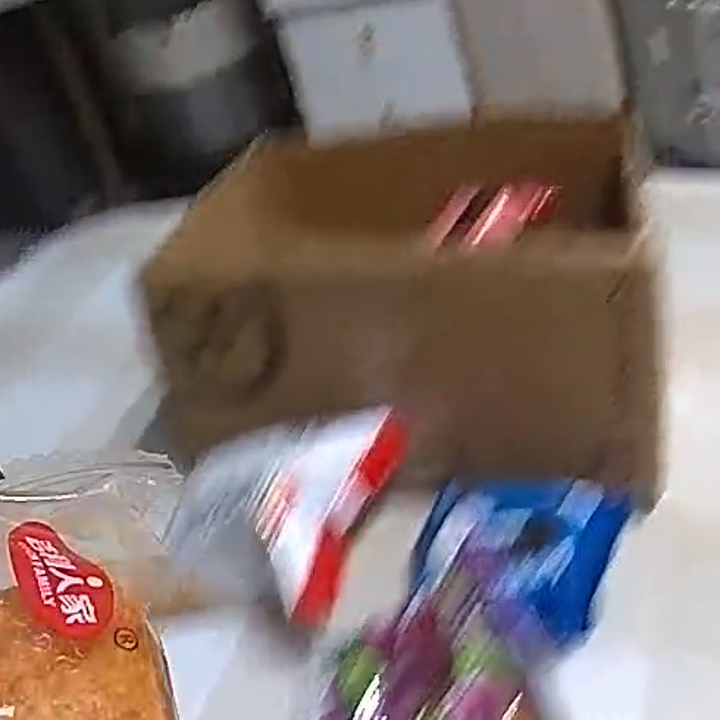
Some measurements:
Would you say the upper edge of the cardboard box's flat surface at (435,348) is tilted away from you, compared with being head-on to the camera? no
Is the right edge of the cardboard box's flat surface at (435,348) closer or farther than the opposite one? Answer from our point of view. closer
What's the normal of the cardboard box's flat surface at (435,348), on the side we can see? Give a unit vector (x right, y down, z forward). [-0.27, 0.51, -0.82]
